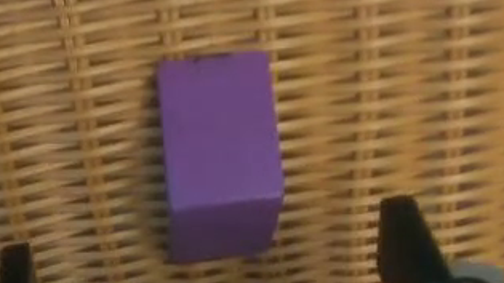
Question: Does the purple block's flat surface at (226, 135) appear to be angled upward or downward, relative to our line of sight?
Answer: Up

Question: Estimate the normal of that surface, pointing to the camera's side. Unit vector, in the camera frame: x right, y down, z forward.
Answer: [0.01, -0.38, -0.92]

